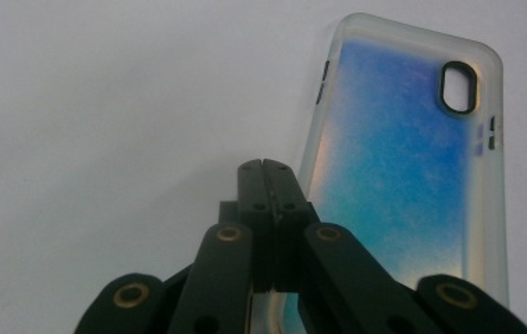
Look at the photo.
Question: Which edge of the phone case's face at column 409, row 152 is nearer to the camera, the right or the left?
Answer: the left edge

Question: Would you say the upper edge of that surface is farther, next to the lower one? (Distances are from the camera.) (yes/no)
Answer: yes

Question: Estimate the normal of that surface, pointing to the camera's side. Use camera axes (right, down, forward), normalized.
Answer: [0.16, -0.36, -0.92]

